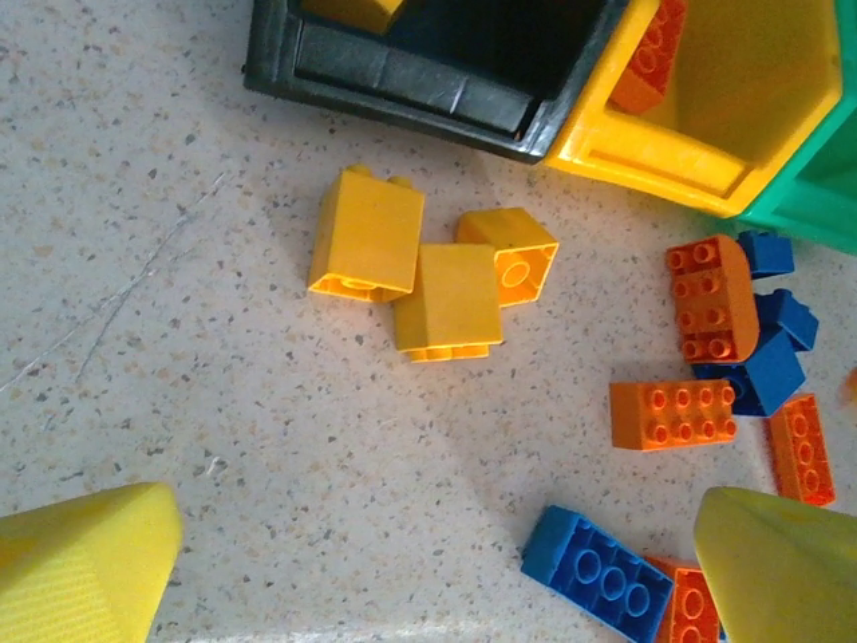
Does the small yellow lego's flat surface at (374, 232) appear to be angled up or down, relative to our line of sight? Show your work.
Normal (right, down, forward): [0.39, -0.10, -0.91]
Result: up

